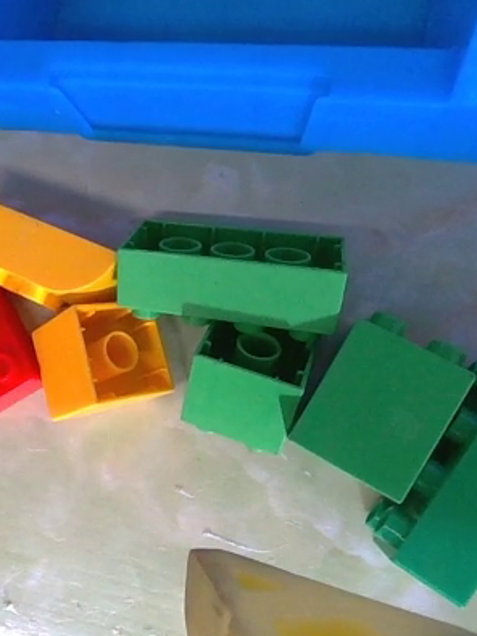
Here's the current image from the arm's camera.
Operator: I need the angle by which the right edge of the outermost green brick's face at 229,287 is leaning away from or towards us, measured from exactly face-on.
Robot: towards us by 7 deg
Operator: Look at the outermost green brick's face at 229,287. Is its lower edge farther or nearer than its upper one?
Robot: farther
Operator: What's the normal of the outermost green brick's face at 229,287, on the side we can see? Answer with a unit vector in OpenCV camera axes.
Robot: x=-0.11, y=0.38, z=-0.92
